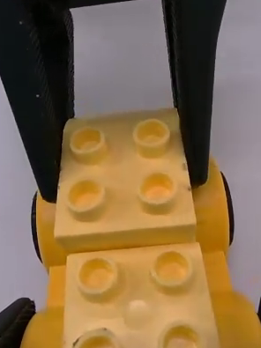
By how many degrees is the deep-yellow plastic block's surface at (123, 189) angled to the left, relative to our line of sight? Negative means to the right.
7
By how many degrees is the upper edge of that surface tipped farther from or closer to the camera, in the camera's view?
30° farther from the camera
